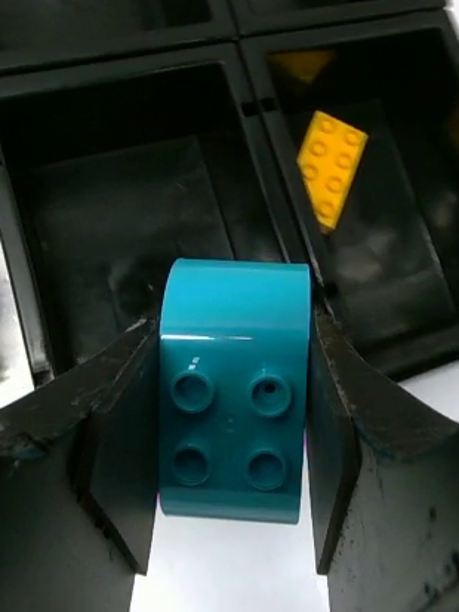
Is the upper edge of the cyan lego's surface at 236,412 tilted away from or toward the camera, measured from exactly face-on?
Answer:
Toward
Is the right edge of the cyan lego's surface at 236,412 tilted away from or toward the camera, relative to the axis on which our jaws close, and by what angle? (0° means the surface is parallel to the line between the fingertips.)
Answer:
Away by 1°
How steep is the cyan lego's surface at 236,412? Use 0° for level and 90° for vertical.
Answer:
24°
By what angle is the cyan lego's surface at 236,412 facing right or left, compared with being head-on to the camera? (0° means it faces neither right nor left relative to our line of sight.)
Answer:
Left by 1°
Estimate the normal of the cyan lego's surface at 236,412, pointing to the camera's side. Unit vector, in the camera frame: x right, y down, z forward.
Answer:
[-0.03, 0.19, -0.98]
